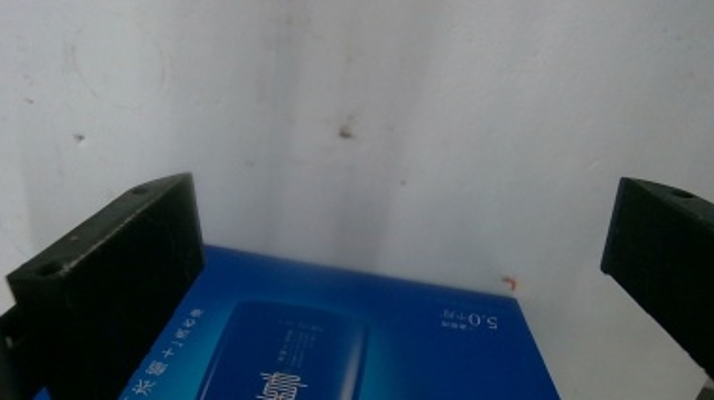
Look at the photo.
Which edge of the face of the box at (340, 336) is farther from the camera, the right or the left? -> right
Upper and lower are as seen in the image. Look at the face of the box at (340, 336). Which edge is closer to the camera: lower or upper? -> lower
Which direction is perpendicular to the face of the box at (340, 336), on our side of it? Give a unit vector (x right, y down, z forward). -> [0.15, -0.90, -0.41]
